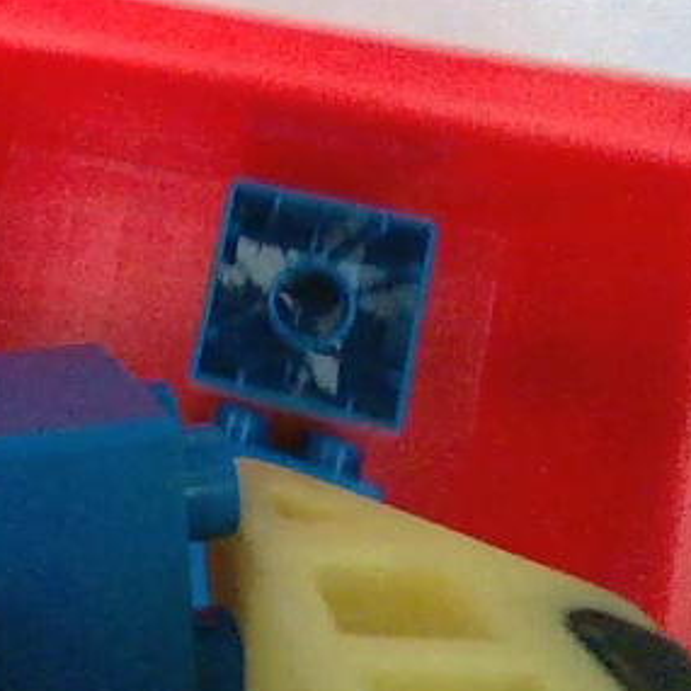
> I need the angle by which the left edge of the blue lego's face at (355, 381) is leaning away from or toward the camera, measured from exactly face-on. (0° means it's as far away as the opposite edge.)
4 degrees toward the camera
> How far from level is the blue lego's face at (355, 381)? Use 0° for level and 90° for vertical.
4 degrees
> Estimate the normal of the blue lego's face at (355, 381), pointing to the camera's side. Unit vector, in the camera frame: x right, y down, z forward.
x=0.06, y=0.02, z=-1.00
